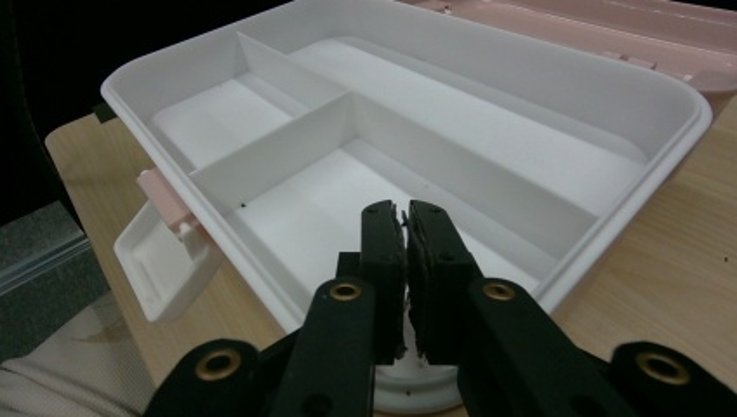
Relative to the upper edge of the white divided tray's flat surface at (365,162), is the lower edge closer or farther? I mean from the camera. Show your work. Normal (right, down, forward): [-0.11, -0.67, -0.73]
Result: Closer.
